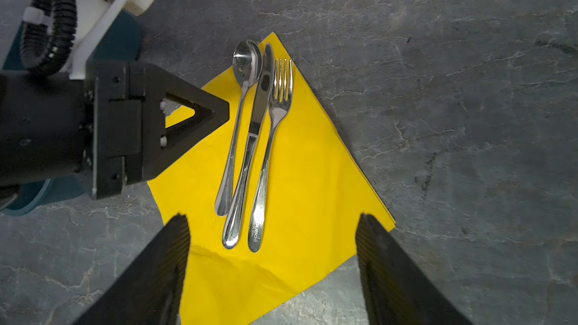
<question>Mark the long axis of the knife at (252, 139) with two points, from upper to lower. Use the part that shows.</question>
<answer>(273, 45) and (227, 248)</answer>
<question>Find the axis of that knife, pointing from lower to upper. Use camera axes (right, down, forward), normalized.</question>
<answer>[0.22, -0.97, -0.05]</answer>
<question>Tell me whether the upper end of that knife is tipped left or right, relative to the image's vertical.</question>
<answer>right</answer>
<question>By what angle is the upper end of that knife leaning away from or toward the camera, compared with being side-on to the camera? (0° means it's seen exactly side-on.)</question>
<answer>0°</answer>
